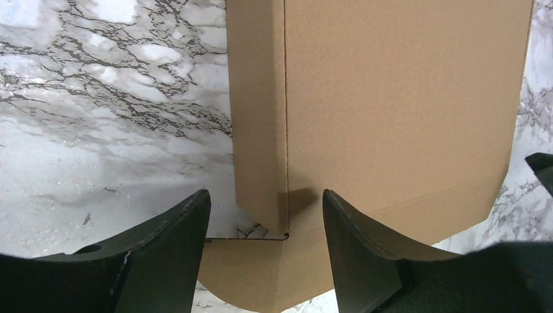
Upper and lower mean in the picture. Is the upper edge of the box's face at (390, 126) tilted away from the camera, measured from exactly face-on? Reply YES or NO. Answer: NO
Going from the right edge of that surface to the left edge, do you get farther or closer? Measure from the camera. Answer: closer
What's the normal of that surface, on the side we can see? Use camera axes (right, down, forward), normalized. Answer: (0.50, 0.18, -0.85)
